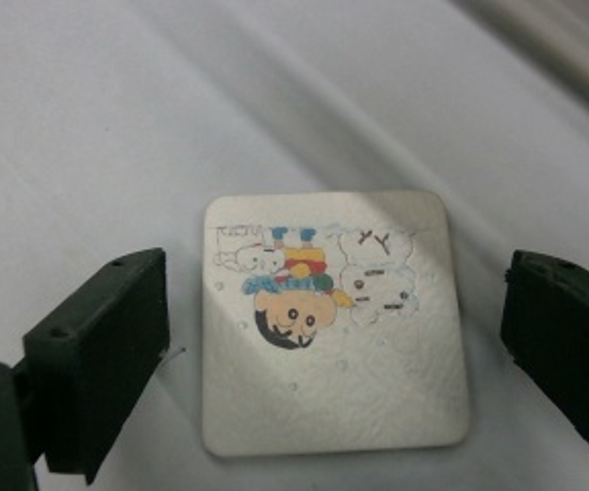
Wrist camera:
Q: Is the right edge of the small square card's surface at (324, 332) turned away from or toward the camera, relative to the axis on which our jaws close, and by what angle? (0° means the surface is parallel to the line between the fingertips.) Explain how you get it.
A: Normal (right, down, forward): (0.03, -0.25, -0.97)
Line between the fingertips: (1.00, 0.01, 0.00)
Result: 1 degree away
